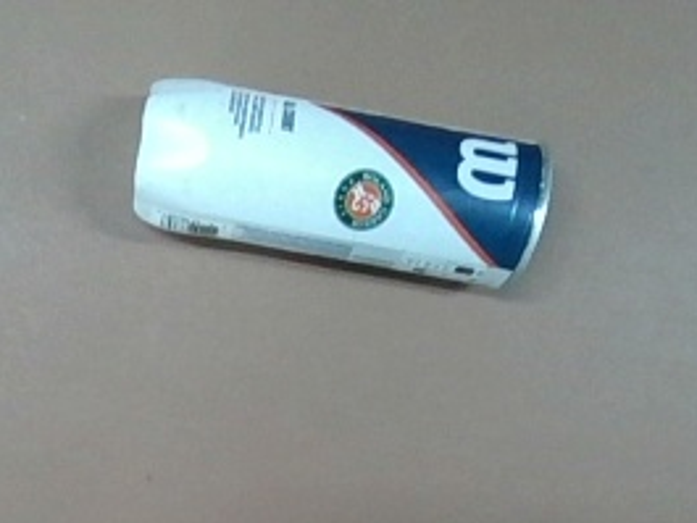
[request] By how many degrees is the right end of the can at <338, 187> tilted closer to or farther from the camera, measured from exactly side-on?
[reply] 8 deg farther
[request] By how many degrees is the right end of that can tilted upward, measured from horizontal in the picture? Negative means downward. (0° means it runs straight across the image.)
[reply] -11
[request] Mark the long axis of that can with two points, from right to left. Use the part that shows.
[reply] <542, 228> and <137, 147>
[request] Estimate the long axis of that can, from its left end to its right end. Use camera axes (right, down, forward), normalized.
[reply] [0.97, 0.21, 0.15]
